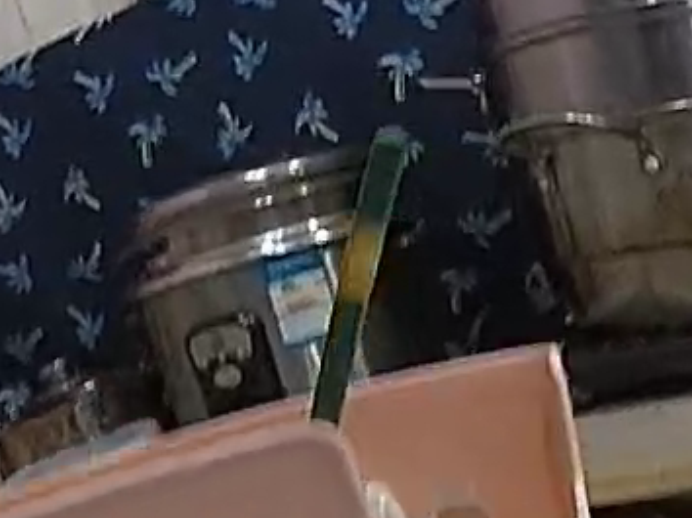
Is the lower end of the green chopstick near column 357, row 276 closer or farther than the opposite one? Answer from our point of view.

farther

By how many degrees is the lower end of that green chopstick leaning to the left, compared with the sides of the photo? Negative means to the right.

13

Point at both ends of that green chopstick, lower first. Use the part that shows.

column 326, row 422 and column 392, row 133

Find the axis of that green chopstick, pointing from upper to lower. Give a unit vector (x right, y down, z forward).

[-0.17, 0.94, 0.29]

